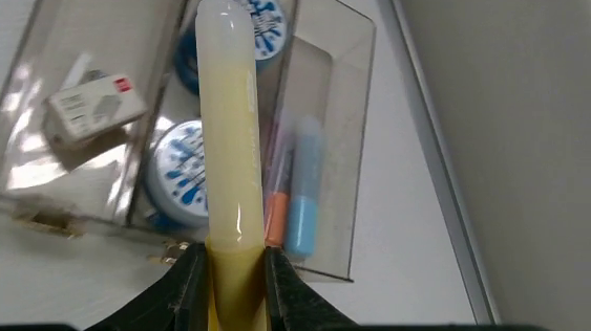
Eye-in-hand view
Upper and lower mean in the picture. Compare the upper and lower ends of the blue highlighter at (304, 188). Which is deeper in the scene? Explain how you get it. Ends: lower (298, 259); upper (310, 115)
Axis, upper to lower (right, down, forward): (-0.07, 0.81, -0.58)
Result: the upper end
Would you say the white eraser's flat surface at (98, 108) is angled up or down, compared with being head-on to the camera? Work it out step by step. Normal (right, down, forward): (0.62, -0.28, -0.73)
Result: up
